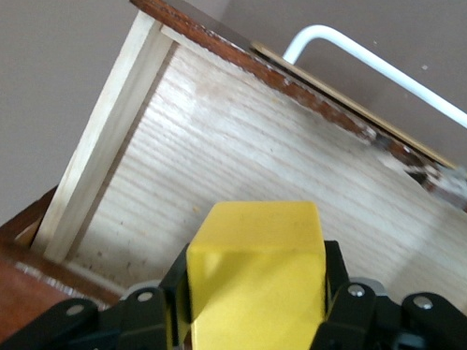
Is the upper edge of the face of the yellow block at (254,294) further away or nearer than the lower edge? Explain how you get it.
Normal (right, down, forward): (-0.17, 0.28, -0.95)
Result: Nearer.
